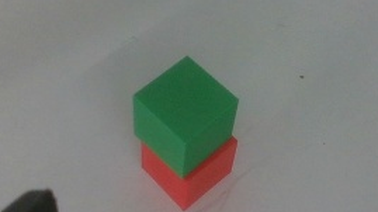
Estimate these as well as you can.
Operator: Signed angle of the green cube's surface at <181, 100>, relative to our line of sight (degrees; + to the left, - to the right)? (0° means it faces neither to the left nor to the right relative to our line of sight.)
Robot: -4
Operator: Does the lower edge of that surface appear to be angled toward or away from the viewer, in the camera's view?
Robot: Toward
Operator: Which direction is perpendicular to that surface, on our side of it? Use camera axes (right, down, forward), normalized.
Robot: (0.07, -0.43, -0.90)
